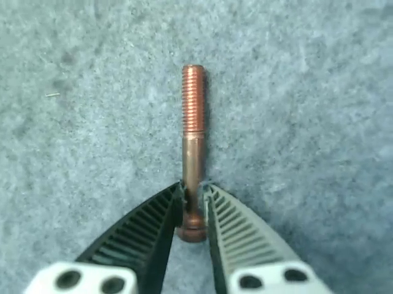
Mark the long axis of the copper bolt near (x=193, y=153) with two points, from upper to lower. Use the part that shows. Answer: (x=194, y=65) and (x=192, y=242)
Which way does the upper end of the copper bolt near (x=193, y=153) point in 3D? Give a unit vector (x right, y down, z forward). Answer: (0.01, -0.99, -0.11)
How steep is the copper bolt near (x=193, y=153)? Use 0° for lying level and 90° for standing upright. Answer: 6°
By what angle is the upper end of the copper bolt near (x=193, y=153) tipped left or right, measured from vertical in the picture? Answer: right by 1°
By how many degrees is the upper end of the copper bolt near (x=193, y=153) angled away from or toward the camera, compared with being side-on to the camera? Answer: toward by 9°
